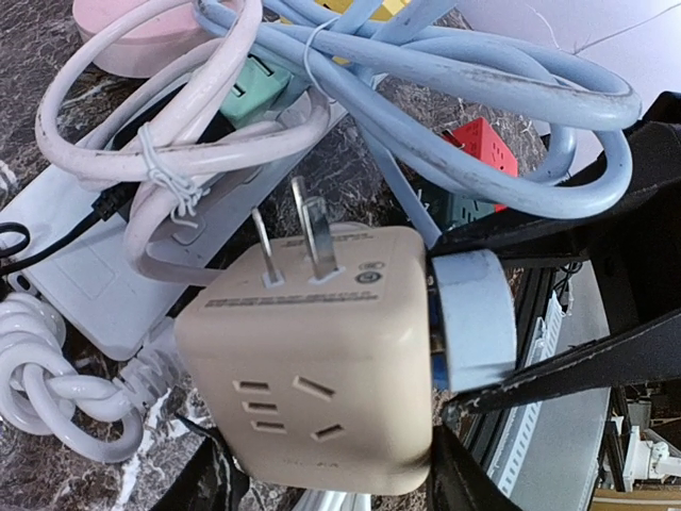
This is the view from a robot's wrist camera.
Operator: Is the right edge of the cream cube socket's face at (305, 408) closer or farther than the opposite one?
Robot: Closer
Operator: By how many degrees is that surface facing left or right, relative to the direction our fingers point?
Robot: 10 deg left
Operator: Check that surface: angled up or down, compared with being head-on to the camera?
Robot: Down
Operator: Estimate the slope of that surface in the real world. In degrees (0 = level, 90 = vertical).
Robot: 58 deg
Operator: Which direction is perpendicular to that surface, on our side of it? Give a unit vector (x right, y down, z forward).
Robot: x=-0.16, y=0.37, z=-0.91
